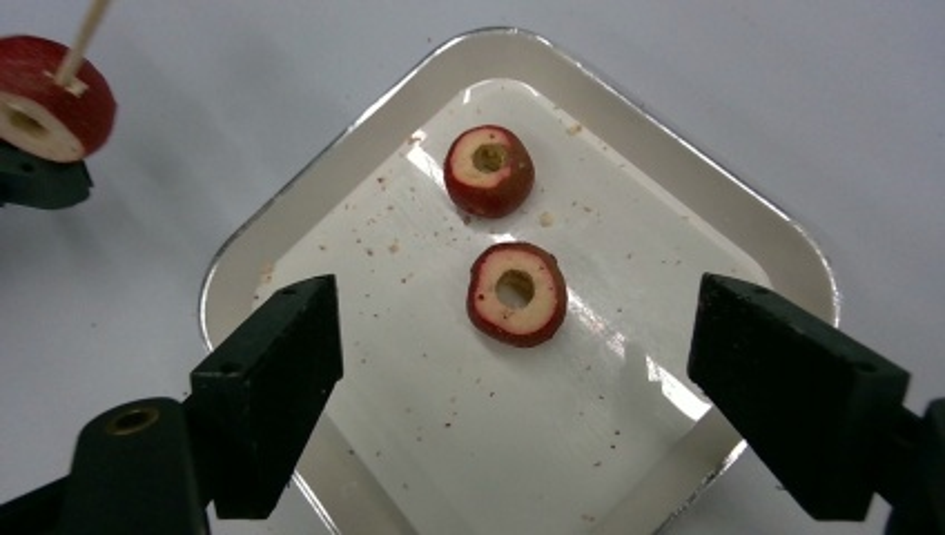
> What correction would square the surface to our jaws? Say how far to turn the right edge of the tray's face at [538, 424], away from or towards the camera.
turn it away from the camera by 11°
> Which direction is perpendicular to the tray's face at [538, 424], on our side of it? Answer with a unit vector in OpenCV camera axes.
(-0.17, -0.27, -0.95)
